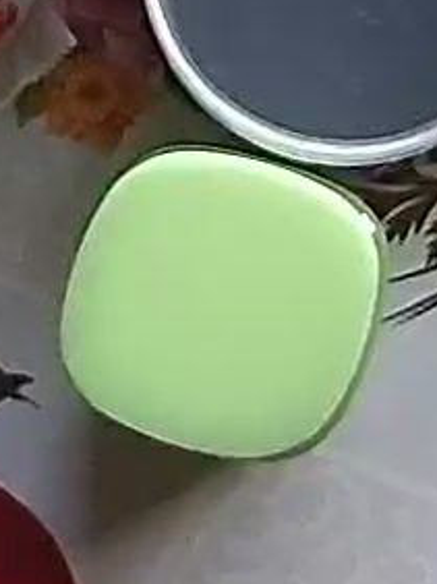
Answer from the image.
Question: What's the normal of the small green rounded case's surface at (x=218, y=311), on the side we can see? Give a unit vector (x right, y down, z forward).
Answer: x=-0.04, y=-0.01, z=-1.00

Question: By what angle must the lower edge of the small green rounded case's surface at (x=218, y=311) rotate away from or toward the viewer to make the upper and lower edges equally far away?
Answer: Turn it 1° toward the viewer.

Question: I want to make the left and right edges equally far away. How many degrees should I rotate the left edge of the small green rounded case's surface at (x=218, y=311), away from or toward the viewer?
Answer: Turn it 2° toward the viewer.

